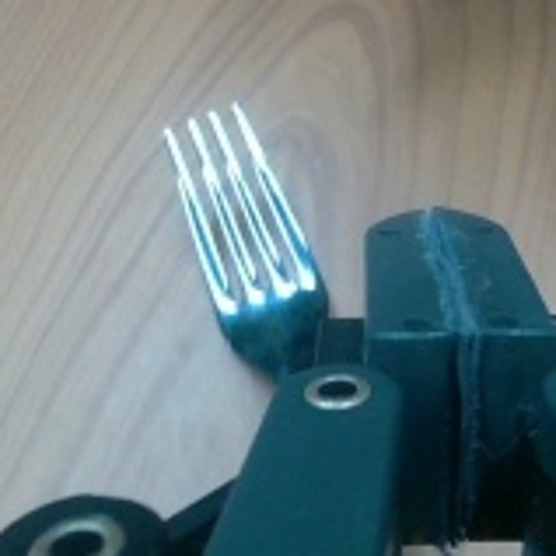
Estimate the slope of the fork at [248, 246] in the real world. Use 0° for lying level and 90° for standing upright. 9 deg.
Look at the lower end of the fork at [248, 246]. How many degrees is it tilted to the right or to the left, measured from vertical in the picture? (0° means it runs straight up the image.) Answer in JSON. {"direction": "right", "degrees": 22}
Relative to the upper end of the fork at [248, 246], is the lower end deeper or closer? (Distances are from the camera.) Closer.
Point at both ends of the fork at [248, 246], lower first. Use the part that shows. [298, 369] and [196, 116]
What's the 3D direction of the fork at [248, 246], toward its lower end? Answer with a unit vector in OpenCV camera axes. [0.27, 0.66, -0.70]
